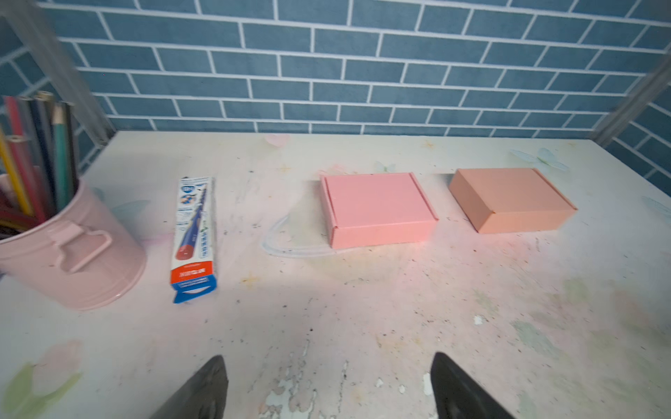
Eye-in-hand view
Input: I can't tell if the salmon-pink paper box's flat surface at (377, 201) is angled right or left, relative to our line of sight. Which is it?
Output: right
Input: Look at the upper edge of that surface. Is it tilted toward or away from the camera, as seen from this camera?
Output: away
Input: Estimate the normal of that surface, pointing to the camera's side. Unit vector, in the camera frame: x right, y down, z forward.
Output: (0.12, -0.69, -0.71)
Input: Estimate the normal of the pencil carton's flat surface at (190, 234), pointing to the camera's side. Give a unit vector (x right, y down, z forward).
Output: (0.13, -0.71, -0.69)
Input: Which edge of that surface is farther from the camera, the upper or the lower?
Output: upper
